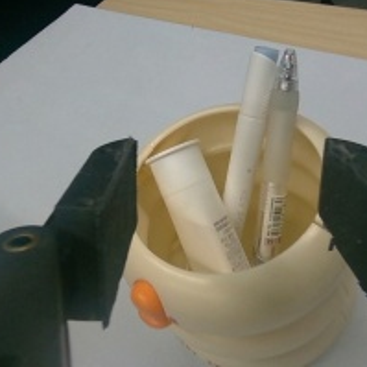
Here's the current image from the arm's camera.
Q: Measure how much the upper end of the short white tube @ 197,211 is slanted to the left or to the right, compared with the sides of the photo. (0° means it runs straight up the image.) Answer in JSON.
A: {"direction": "left", "degrees": 22}
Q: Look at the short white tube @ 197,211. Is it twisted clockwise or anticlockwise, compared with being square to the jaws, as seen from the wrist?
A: anticlockwise
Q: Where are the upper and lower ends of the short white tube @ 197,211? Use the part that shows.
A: 171,148 and 224,278
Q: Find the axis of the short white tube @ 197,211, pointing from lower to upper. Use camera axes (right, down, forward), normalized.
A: x=-0.38, y=-0.93, z=0.04
